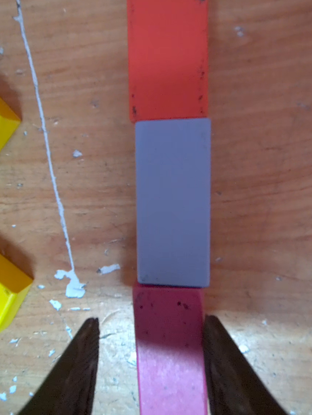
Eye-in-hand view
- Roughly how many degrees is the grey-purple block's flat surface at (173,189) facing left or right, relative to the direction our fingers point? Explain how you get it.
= Normal (right, down, forward): x=-0.14, y=0.14, z=-0.98
Fingers: x=0.00, y=-0.50, z=0.87
Result: 9 degrees left
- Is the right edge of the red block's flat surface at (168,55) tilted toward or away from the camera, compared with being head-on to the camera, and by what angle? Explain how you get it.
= Normal (right, down, forward): x=-0.15, y=0.14, z=-0.98
Result: 6 degrees toward the camera
